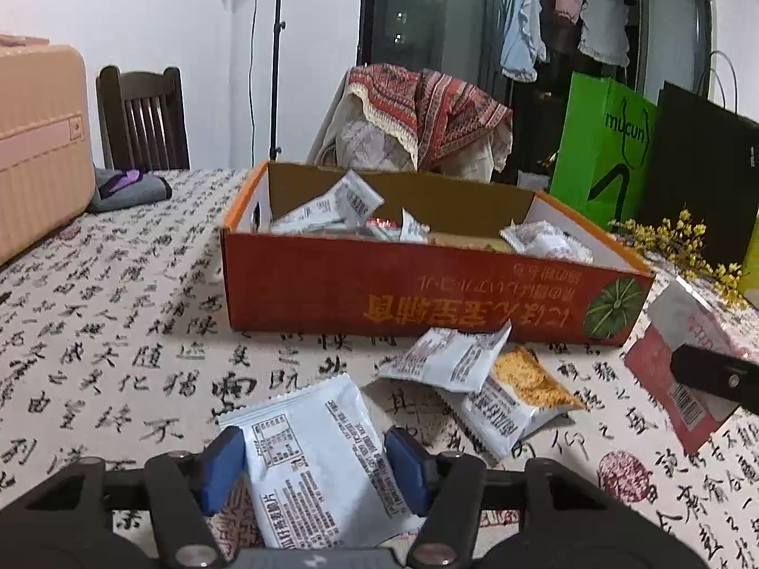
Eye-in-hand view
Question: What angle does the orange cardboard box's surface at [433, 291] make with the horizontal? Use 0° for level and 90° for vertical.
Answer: 86 degrees

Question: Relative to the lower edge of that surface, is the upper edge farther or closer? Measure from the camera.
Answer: closer

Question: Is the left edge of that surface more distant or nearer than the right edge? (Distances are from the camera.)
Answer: nearer

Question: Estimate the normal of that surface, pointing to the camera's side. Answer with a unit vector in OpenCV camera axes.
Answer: x=0.13, y=0.52, z=-0.84

